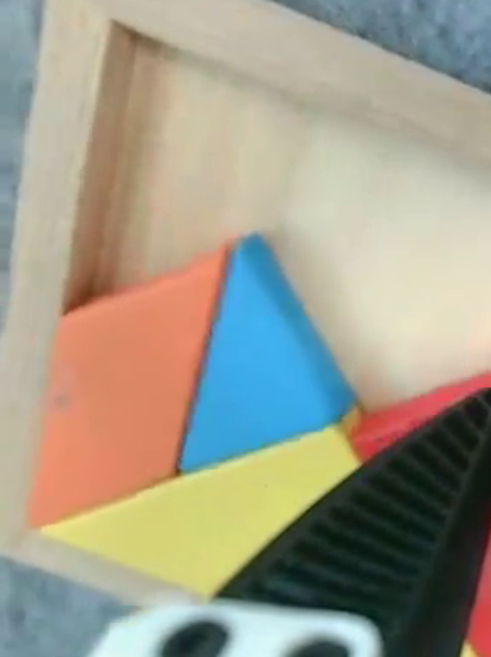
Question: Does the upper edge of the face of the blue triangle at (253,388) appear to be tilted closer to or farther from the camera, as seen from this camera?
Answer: Closer to the camera.

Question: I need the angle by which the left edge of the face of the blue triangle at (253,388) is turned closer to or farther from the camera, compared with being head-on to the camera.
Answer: Farther from the camera by 27 deg.

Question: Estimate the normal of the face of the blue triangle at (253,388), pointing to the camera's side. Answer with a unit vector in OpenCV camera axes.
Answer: (-0.42, 0.42, -0.81)

